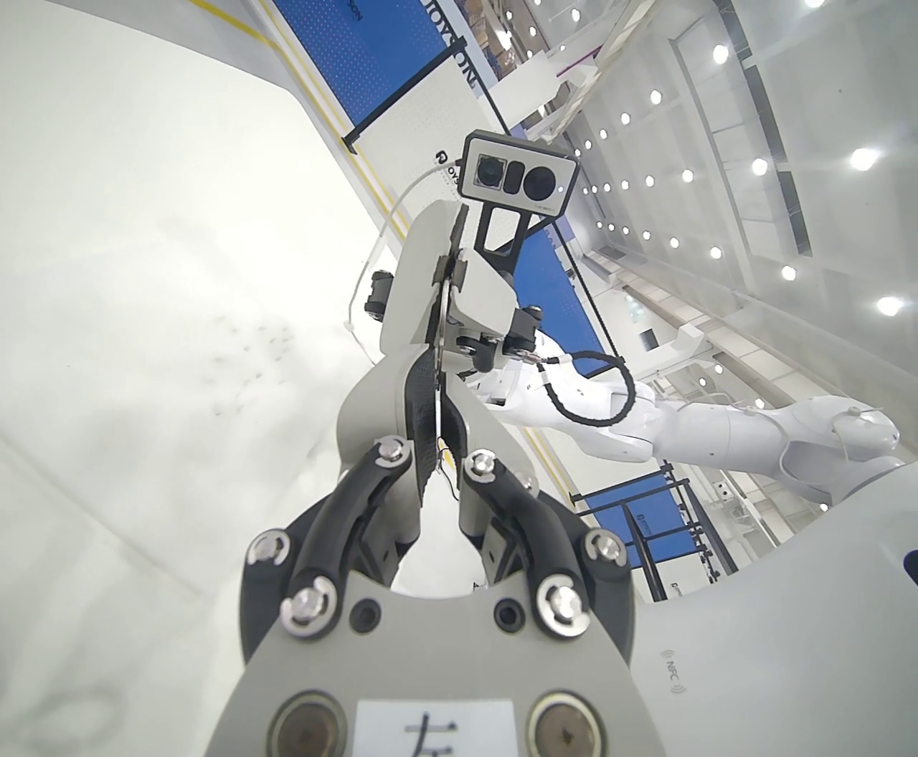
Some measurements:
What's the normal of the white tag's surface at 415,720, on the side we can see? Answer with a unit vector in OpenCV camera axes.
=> [0.11, -0.85, -0.51]
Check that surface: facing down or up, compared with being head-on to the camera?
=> Up.
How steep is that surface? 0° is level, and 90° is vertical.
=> 55 degrees.
